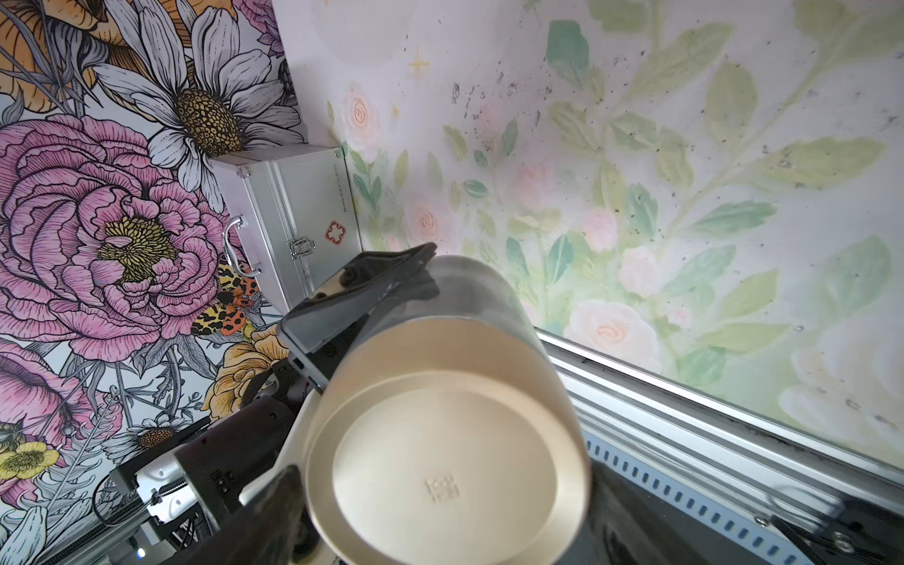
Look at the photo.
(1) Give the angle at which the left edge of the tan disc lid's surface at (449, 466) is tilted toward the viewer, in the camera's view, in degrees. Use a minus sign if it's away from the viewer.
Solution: -2
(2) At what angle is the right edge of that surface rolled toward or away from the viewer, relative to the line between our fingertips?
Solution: 2° toward
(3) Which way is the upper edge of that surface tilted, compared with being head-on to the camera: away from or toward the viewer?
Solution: Toward
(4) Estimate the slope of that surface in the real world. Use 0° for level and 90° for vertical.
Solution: 42°
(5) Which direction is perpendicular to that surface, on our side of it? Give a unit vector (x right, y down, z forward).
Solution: (-0.01, 0.26, -0.96)
